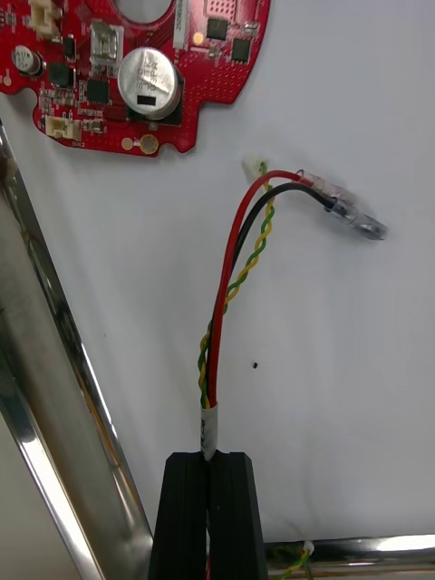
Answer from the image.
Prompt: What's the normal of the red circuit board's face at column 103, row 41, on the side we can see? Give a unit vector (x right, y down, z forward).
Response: (0.05, 0.34, -0.94)

